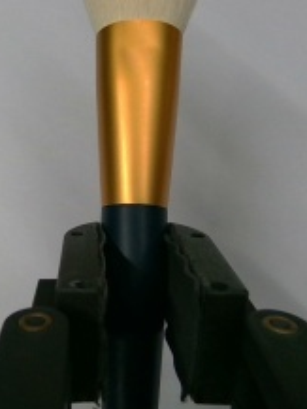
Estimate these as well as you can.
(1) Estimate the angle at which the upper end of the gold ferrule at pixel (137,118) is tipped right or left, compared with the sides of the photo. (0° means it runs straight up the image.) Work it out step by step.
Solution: Ends: upper (139,22); lower (136,206)
Result: right by 1 degree
